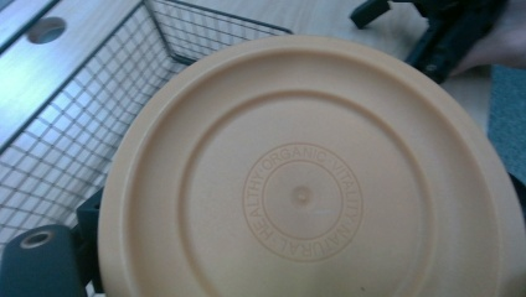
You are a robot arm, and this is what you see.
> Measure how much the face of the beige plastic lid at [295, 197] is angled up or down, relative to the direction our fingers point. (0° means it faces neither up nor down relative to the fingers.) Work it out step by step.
Normal (right, down, forward): [0.00, -0.26, -0.97]
Fingers: [0.00, -0.30, 0.95]
Result: up by 33°
